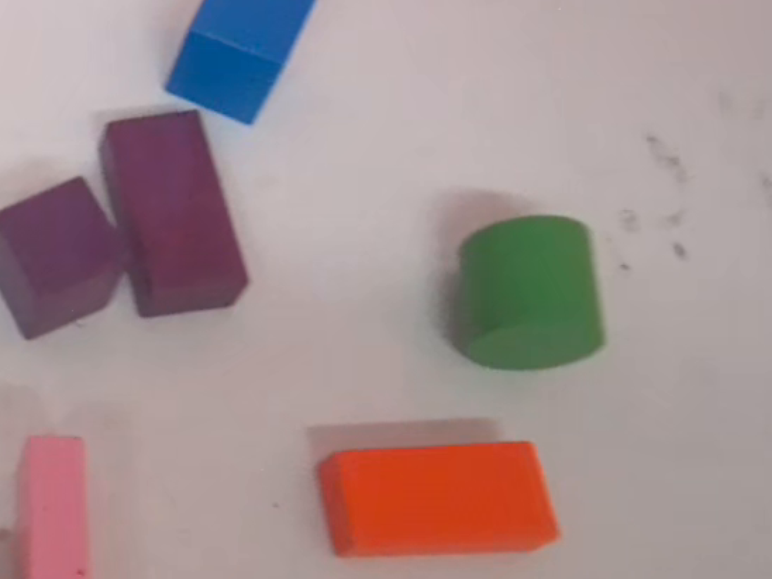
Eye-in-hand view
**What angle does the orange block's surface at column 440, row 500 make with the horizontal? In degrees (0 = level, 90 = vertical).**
4°

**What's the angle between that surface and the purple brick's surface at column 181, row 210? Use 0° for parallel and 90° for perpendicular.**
5°

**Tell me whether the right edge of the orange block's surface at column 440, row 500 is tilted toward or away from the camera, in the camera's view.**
away

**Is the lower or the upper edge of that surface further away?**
upper

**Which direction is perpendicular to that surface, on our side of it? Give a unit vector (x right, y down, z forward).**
x=0.39, y=-0.39, z=-0.83

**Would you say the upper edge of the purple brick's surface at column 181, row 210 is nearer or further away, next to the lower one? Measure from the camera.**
further away

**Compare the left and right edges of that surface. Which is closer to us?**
left

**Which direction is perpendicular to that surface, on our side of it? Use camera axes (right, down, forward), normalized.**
x=0.40, y=-0.46, z=-0.79

